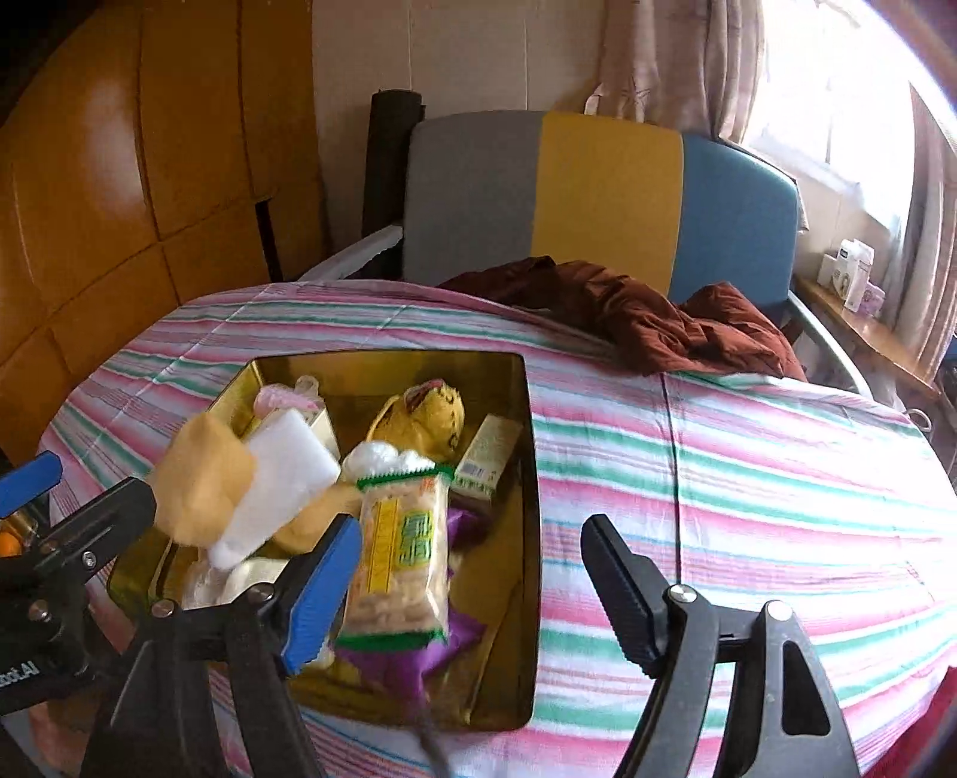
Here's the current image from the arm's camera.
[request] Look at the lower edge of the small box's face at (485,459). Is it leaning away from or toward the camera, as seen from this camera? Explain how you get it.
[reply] Normal (right, down, forward): x=-0.02, y=-0.77, z=-0.64
Result: Toward
